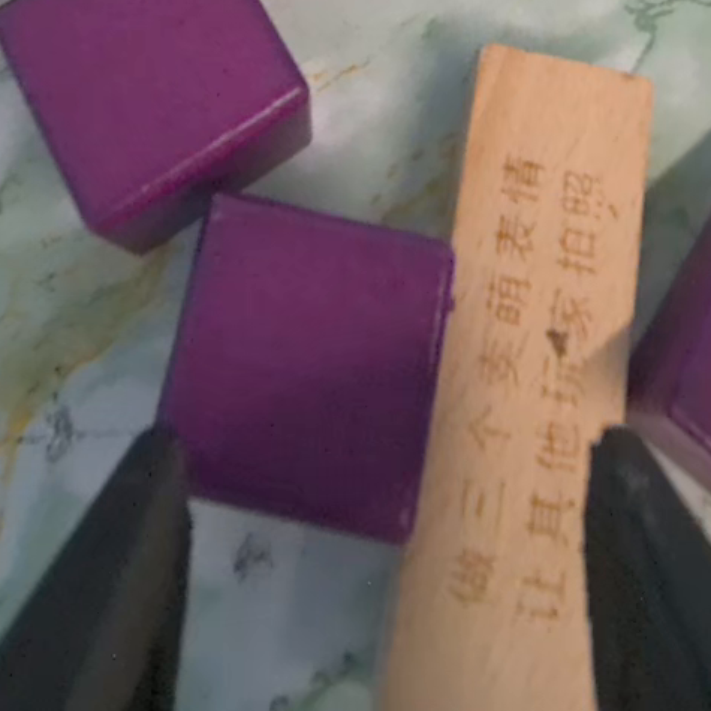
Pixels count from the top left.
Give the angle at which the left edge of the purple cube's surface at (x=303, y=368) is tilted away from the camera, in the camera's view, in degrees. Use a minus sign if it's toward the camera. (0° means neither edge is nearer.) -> 0
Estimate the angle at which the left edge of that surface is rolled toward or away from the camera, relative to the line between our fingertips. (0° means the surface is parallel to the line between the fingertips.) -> 3 degrees toward.
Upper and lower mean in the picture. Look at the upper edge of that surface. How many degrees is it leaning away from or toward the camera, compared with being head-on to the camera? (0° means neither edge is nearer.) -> 1 degree toward.
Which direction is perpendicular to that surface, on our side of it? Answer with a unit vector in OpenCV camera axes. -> (0.04, 0.00, -1.00)
